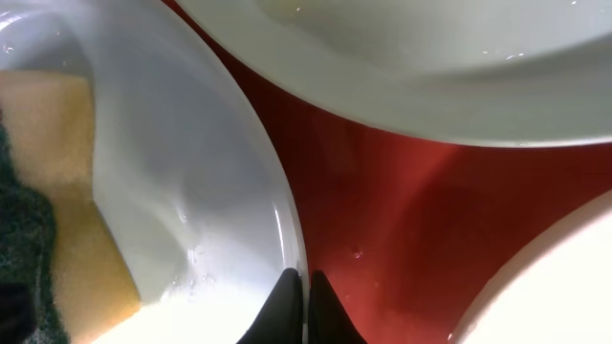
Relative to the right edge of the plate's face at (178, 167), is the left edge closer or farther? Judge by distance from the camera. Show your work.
Normal (right, down, forward): [-0.23, 0.22, -0.95]
Result: farther
